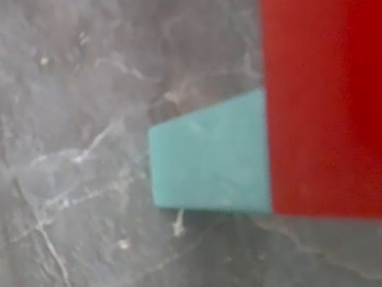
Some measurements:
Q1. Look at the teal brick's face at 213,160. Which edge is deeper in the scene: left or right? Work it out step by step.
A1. Normal (right, down, forward): (-0.89, 0.11, -0.43)
Result: The left edge

